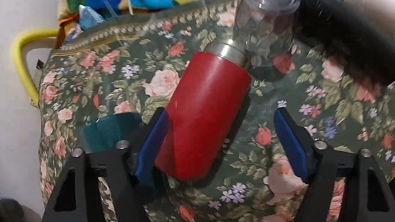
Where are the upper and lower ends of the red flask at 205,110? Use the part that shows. 232,40 and 179,179
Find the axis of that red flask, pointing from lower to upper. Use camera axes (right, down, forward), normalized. [0.36, -0.93, 0.00]
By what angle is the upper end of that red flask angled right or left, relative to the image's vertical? 21° right
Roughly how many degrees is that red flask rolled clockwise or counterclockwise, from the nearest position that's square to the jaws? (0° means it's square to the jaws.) 23° clockwise
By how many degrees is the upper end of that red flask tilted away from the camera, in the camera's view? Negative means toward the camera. 2
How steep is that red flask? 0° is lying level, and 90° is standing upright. 4°
